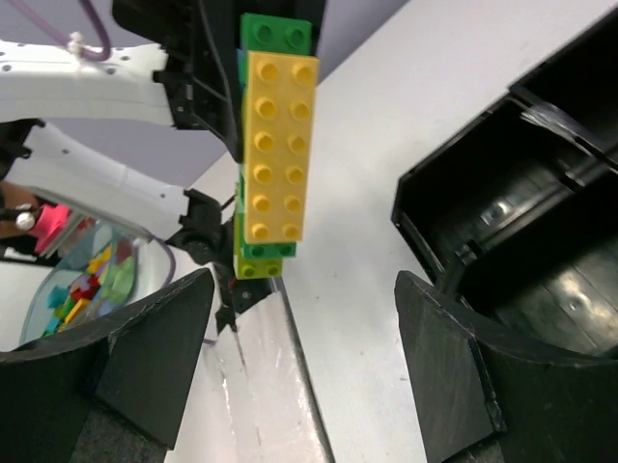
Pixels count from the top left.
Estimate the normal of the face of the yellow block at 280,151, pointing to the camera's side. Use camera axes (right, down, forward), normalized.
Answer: [0.24, 0.36, -0.90]
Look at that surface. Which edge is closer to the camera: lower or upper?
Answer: the upper edge
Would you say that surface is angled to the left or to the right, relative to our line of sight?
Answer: to the right
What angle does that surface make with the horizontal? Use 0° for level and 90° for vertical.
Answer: 72 deg
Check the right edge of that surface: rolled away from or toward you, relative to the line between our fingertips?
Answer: away from me
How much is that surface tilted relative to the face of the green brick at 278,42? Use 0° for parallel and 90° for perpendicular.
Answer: 12 deg
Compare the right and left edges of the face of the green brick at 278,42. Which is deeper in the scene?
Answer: the right edge
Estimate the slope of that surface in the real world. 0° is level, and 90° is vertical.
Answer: 76 deg
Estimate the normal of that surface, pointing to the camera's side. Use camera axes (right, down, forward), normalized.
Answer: [0.42, 0.24, -0.88]
